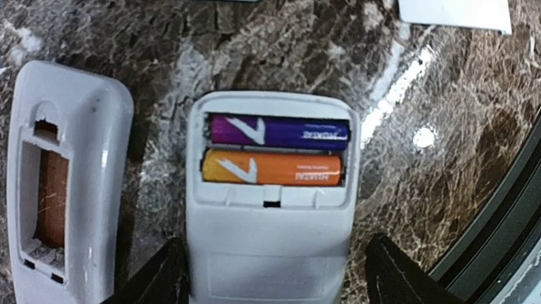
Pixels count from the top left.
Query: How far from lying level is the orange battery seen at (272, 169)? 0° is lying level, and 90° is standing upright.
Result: 1 degree
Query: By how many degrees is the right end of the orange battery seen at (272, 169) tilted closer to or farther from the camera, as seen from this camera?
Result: Farther by 3 degrees
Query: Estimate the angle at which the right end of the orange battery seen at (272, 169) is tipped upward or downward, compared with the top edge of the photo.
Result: Down by 2 degrees
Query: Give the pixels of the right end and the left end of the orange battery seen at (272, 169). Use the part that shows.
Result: (341, 170) and (202, 165)
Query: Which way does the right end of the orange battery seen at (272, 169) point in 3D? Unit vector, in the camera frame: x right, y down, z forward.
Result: [1.00, 0.04, 0.04]
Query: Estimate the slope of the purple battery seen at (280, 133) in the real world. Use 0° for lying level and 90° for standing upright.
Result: 1 degree
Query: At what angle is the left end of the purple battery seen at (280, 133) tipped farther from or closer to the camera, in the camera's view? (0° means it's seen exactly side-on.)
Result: Closer by 4 degrees
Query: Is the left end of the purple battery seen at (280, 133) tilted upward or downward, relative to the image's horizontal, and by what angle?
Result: Up by 4 degrees
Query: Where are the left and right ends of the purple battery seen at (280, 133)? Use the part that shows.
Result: (211, 128) and (348, 137)
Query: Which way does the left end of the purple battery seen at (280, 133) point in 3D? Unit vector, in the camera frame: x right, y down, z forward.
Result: [-1.00, -0.06, -0.04]
